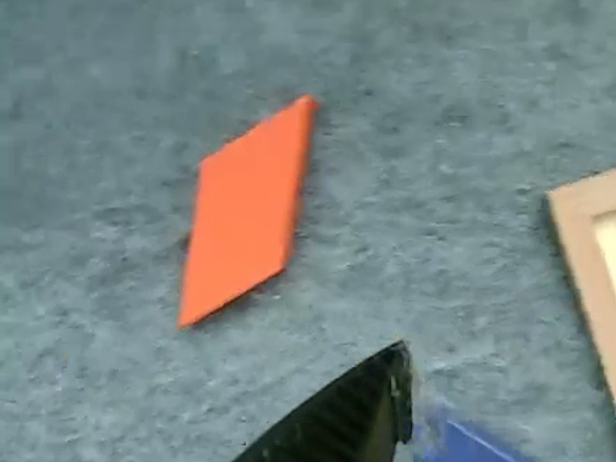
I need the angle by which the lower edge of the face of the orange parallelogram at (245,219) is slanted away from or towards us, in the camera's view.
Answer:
away by 4°
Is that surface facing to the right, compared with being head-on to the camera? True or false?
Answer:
false
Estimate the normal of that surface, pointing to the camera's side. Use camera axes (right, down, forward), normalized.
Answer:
[-0.26, 0.07, -0.96]
